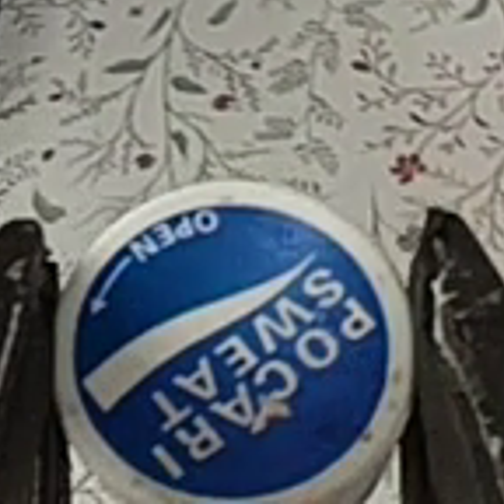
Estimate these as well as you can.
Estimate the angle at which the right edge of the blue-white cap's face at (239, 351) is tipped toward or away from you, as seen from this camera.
4 deg toward
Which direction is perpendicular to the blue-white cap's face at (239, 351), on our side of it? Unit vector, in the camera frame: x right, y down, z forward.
(-0.05, -0.16, -0.99)
